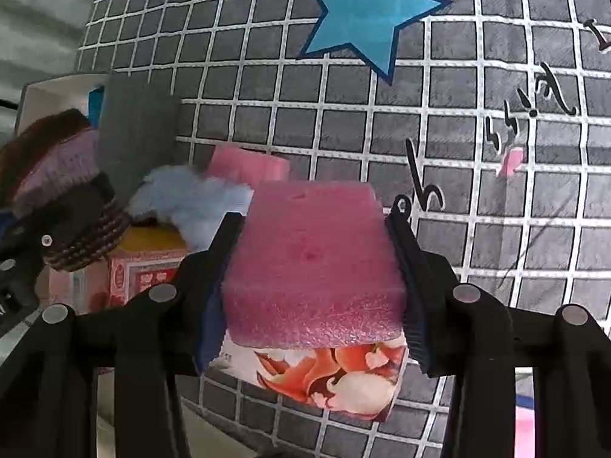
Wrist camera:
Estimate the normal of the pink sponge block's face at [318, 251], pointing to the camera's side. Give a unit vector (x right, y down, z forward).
[0.01, -0.82, -0.57]

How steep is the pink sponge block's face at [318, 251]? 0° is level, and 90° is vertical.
63°

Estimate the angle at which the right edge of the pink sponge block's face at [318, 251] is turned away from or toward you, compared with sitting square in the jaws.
1° away

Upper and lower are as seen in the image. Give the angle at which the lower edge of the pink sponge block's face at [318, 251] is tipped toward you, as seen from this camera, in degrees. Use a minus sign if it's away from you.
52

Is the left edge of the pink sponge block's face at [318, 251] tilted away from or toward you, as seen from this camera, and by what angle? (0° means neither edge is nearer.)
3° toward

